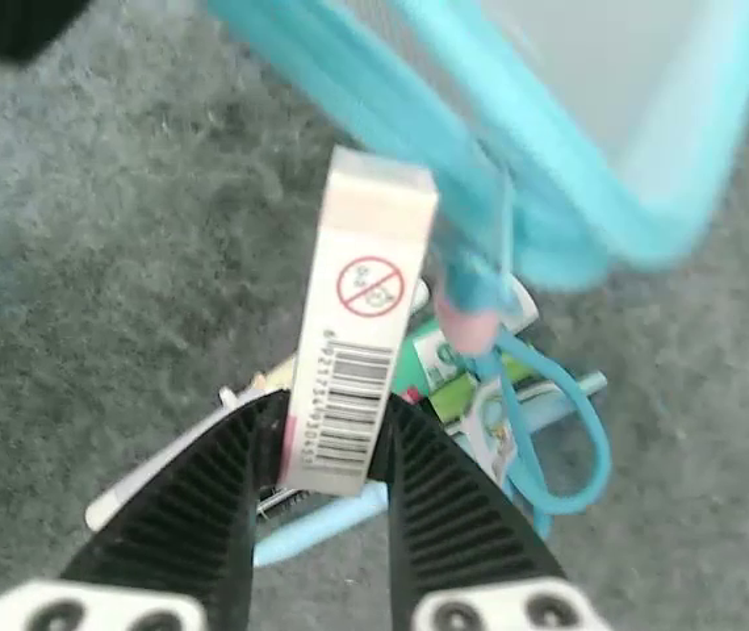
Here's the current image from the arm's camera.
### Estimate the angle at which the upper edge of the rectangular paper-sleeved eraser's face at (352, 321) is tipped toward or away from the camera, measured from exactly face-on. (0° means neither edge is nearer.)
30 deg toward the camera

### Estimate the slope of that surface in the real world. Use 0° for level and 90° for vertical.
21 deg

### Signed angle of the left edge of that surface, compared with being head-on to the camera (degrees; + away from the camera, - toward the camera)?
-1

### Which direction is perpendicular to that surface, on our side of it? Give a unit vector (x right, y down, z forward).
x=0.04, y=0.50, z=-0.87

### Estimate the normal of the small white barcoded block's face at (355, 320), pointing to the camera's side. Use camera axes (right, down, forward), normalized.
x=0.05, y=0.50, z=-0.87

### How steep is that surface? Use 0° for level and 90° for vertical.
21 deg

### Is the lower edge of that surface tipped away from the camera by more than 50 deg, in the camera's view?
nope

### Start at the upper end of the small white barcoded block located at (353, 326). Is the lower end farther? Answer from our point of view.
yep

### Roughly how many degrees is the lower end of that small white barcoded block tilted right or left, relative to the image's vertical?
13 deg left

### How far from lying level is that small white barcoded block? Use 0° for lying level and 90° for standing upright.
20 deg

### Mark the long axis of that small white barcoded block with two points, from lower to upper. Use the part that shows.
(313, 495) and (392, 159)

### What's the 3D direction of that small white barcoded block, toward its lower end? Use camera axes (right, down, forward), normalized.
x=-0.22, y=0.85, z=0.47

